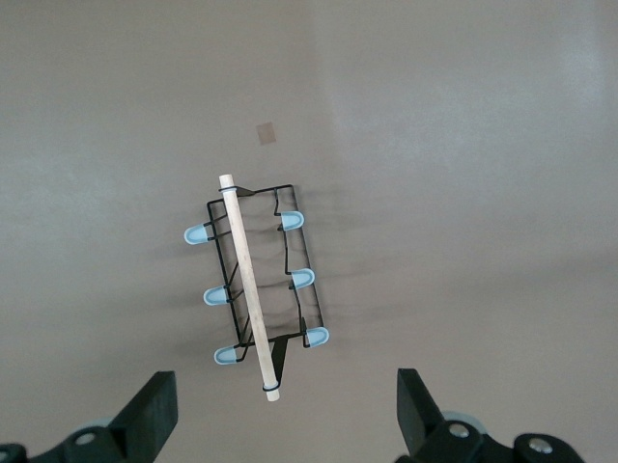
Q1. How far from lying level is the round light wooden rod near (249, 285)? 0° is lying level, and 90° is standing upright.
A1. 0°

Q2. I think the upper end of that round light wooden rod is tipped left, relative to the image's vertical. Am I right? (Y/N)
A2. Y

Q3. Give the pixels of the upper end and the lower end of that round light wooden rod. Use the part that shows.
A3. (226, 174) and (274, 400)

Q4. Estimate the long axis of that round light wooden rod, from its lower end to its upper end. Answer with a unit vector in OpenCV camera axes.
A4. [-0.20, -0.98, -0.06]

